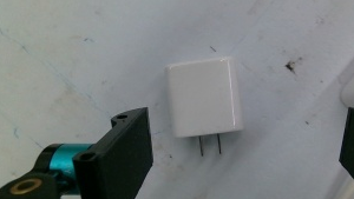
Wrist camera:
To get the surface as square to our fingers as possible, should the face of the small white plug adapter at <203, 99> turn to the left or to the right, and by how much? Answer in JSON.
{"turn": "right", "degrees": 3}

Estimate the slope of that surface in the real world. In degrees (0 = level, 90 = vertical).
0 degrees.

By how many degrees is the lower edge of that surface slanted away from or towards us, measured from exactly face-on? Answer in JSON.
{"direction": "towards", "degrees": 4}

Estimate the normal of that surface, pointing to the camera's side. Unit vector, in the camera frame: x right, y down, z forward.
(-0.22, -0.06, -0.97)

